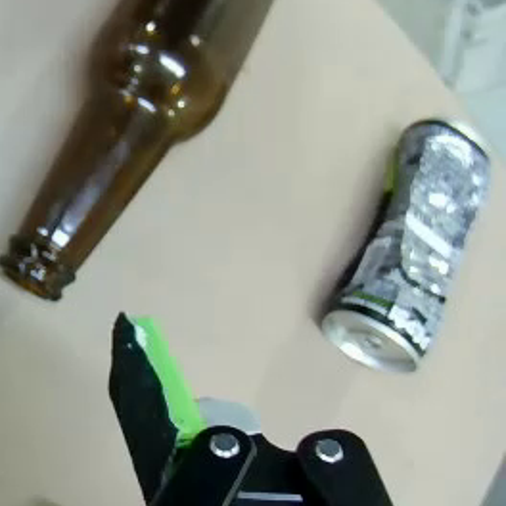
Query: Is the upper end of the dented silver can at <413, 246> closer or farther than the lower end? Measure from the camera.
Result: Farther.
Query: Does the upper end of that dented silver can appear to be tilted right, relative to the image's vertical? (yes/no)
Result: Yes.
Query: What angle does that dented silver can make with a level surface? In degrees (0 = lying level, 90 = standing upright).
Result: 0°.
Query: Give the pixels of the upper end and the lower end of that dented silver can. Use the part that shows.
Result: <458, 126> and <358, 362>
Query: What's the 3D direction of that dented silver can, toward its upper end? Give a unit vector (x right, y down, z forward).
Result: [0.48, -0.80, 0.35]
